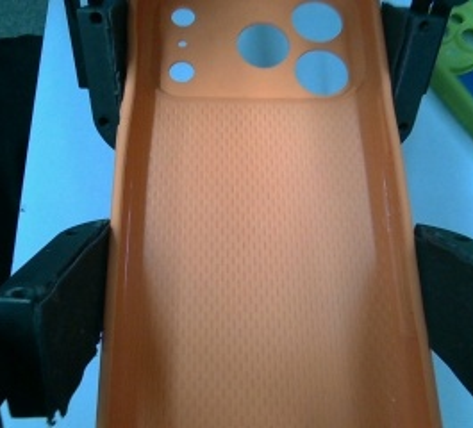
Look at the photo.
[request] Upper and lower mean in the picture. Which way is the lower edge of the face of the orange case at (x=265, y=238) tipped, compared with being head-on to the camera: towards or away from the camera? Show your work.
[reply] Normal (right, down, forward): x=0.06, y=-0.30, z=-0.95
Result: Towards the camera.
